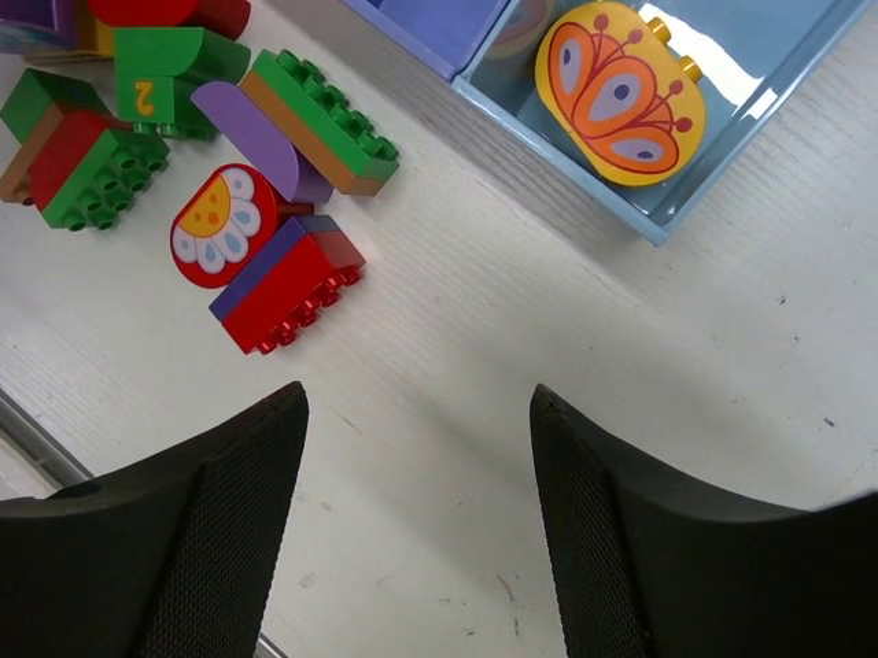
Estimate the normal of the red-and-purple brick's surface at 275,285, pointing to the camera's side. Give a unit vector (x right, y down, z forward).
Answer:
x=-0.28, y=0.22, z=-0.93
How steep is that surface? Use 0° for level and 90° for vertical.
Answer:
2°
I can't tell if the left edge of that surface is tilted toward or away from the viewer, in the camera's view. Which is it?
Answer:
Away
